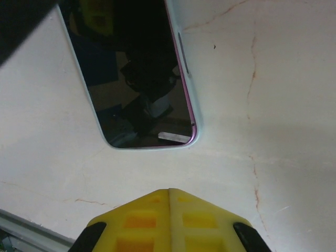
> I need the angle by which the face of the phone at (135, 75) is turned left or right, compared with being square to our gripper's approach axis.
left by 23°
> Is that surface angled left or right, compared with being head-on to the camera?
left
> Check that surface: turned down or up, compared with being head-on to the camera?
down
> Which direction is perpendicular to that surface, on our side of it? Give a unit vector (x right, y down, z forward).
[-0.39, 0.33, -0.86]
